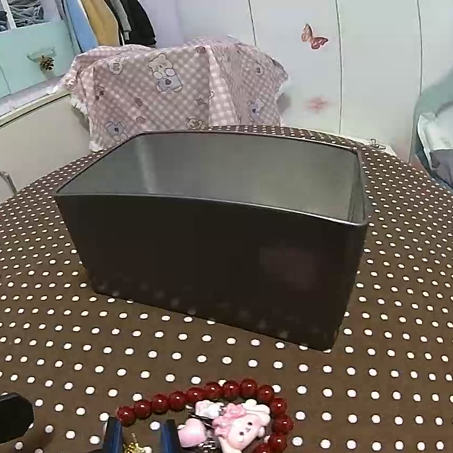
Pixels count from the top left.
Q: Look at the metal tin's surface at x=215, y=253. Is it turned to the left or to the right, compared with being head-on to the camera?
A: to the left
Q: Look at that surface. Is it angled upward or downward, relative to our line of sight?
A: downward
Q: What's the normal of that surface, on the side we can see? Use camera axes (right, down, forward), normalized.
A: [-0.31, 0.50, -0.81]
